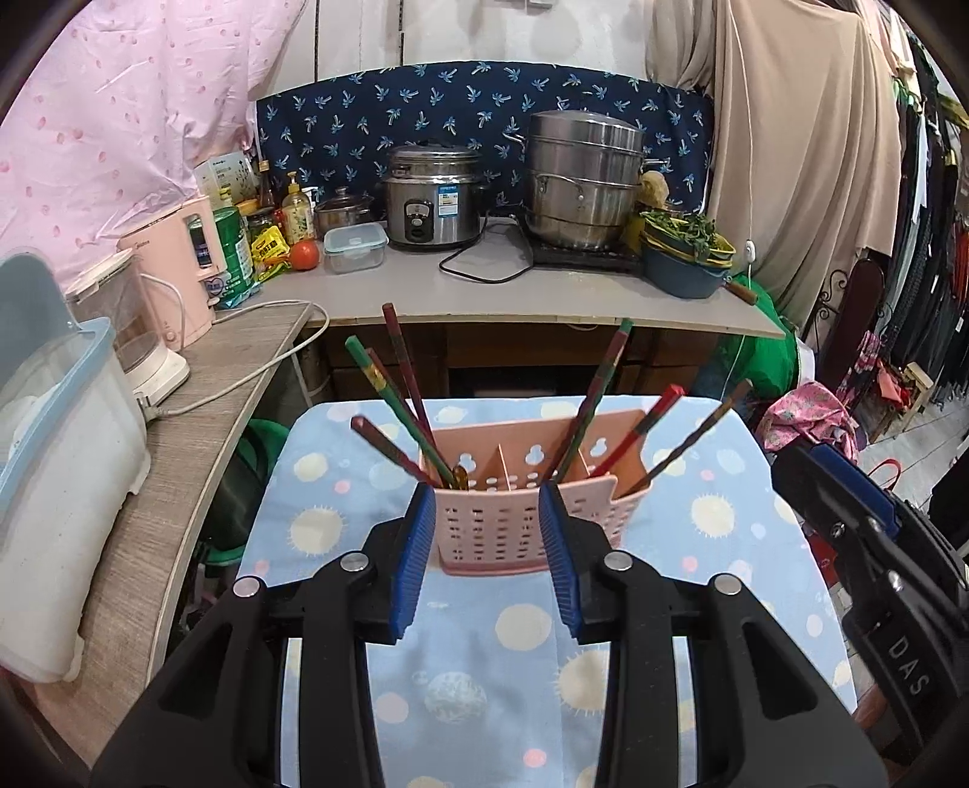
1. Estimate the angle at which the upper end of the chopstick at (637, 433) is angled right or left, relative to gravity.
20 degrees right
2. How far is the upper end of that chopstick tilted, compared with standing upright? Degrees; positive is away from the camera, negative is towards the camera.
15
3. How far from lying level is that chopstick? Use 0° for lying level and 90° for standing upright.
65 degrees
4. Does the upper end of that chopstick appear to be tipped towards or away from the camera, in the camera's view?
towards the camera
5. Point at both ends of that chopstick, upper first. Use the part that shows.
(680, 386) and (591, 479)
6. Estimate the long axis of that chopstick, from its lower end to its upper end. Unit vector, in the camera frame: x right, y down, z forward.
[0.42, -0.70, -0.58]
